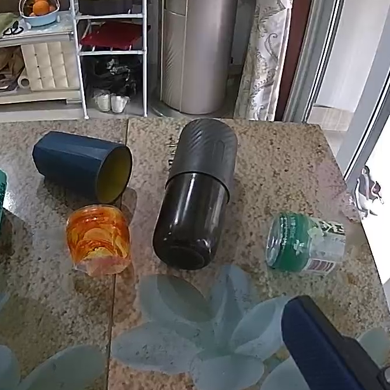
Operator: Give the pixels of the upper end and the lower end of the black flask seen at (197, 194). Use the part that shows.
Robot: (208, 117) and (183, 270)
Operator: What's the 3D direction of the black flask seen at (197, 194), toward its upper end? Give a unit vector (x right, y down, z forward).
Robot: x=0.14, y=-0.83, z=0.55
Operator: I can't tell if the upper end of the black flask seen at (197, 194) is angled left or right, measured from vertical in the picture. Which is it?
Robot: right
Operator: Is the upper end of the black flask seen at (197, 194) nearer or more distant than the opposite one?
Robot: more distant
